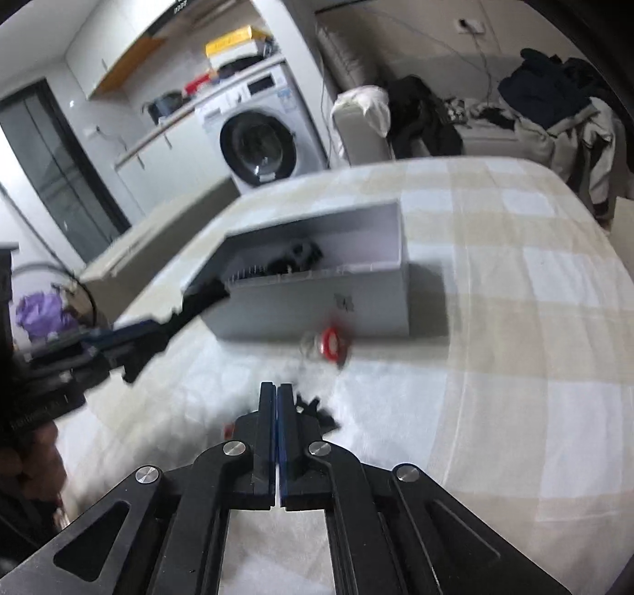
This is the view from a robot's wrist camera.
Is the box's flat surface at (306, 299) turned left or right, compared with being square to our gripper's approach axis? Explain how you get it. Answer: Normal (right, down, forward): x=-0.26, y=0.68, z=-0.68
Fingers: x=-0.14, y=-0.19, z=0.97
Result: left
